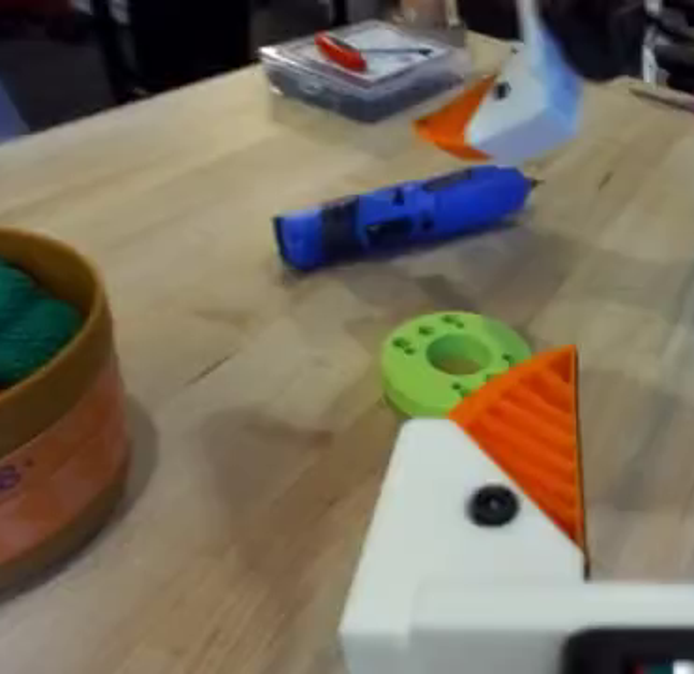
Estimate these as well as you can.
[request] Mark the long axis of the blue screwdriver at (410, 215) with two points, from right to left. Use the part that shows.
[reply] (534, 184) and (277, 247)
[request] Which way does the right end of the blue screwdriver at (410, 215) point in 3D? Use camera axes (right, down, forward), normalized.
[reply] x=0.91, y=-0.32, z=0.25
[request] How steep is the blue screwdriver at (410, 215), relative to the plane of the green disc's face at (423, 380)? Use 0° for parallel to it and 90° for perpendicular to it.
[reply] 2°.
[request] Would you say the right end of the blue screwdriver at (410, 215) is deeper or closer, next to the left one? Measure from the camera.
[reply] Deeper.
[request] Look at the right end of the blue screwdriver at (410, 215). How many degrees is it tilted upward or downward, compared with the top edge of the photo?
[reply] Upward by 14°.
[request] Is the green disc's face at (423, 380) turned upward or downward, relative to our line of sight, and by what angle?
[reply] Upward by 48°.
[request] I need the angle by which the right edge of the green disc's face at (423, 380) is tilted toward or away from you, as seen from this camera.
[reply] 0°.
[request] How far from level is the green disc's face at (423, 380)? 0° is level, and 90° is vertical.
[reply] 1°.
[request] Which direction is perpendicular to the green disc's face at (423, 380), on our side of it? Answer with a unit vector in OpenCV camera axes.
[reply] x=-0.06, y=-0.78, z=-0.62
